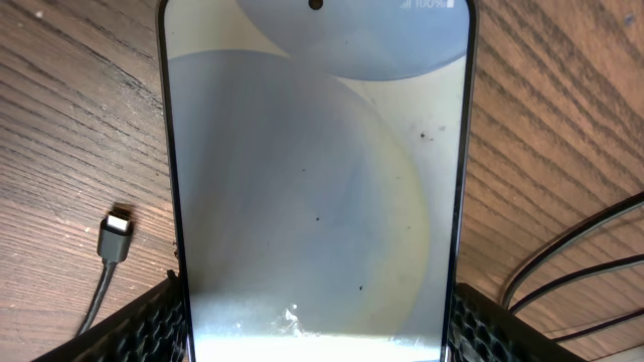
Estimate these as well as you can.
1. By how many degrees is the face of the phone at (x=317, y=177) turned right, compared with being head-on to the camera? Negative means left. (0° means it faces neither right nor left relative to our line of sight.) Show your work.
Normal (right, down, forward): (0.01, 0.26, -0.97)
Result: 0
